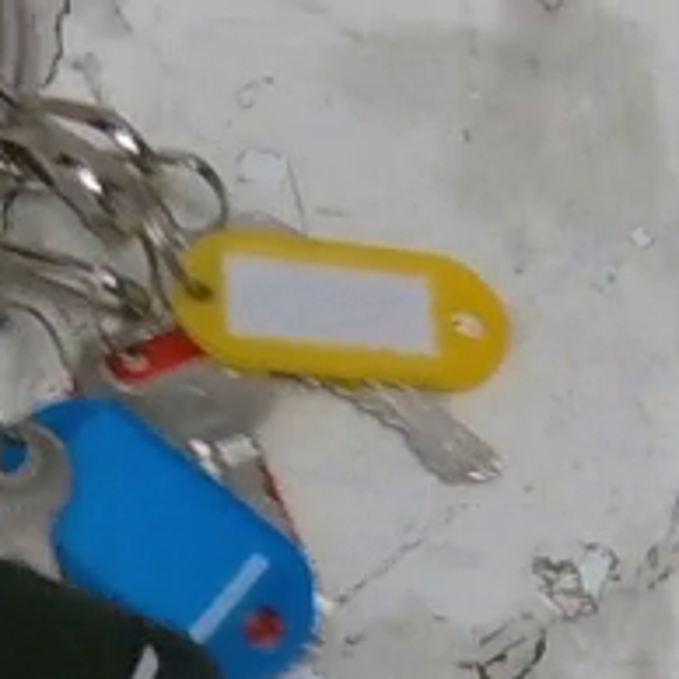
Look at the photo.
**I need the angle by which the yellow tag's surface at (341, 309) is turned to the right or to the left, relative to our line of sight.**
to the right by 12 degrees

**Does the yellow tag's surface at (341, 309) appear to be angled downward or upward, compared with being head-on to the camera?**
upward

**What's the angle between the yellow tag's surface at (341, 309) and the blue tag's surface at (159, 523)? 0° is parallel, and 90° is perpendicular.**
21 degrees

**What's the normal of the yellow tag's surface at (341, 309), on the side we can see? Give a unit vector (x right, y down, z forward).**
x=0.17, y=-0.53, z=-0.83

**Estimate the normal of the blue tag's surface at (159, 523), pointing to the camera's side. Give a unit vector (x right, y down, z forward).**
x=-0.20, y=-0.50, z=-0.84

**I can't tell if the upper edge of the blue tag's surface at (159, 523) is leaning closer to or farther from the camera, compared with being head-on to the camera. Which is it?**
farther from the camera

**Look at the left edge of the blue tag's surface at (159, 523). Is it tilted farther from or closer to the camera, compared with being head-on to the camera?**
farther from the camera

